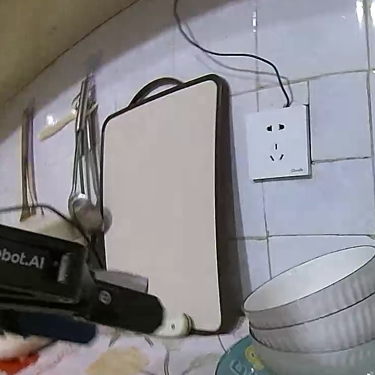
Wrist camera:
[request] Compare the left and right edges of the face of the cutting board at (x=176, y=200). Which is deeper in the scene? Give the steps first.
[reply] Normal (right, down, forward): x=-0.68, y=-0.05, z=-0.73
Result: Left.
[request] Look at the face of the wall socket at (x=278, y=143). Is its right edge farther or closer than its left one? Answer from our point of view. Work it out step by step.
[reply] Normal (right, down, forward): x=-0.66, y=0.08, z=-0.75
Result: Closer.
